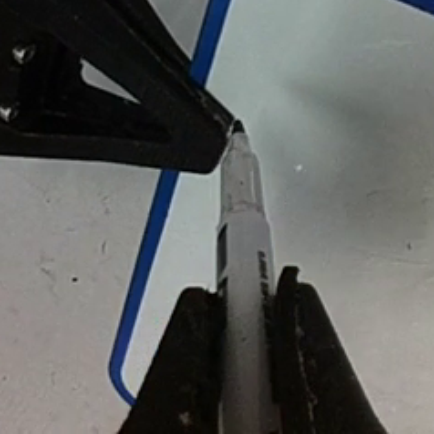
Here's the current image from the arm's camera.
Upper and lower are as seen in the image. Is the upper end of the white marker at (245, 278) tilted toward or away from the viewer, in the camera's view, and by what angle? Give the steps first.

Ends: upper (242, 123); lower (249, 433)
Axis, lower to upper (right, down, forward): [0.03, -0.61, 0.79]
Result: Away by 51°.

